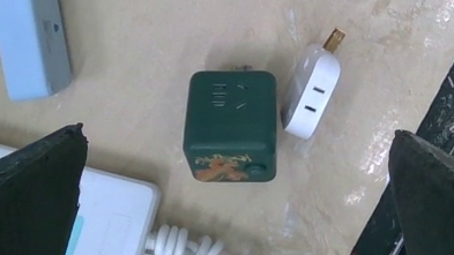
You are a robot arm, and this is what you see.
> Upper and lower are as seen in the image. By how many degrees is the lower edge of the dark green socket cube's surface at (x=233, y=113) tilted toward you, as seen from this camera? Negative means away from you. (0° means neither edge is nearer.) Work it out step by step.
Normal (right, down, forward): x=-0.10, y=-0.44, z=-0.89
Result: 28
